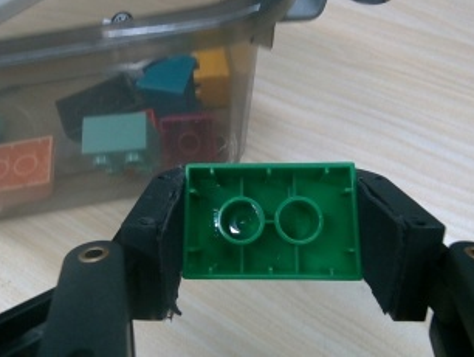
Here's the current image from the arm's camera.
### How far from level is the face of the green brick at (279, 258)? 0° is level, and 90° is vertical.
17 deg

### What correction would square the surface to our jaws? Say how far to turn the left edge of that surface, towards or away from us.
Turn it towards us by 5 deg

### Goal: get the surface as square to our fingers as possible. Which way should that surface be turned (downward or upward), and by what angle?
Turn it down by 31 deg

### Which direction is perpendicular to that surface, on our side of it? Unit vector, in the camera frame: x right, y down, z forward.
[-0.08, -0.20, -0.98]

